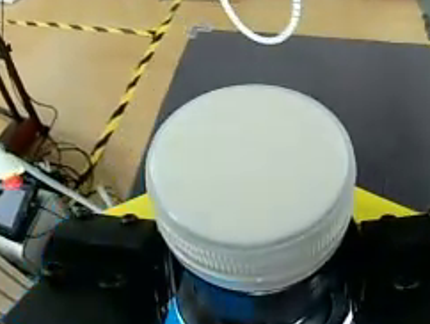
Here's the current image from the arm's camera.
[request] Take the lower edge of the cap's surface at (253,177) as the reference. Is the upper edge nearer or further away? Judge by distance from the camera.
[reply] Further away.
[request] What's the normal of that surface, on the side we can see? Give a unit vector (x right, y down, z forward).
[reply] x=-0.14, y=-0.49, z=-0.86
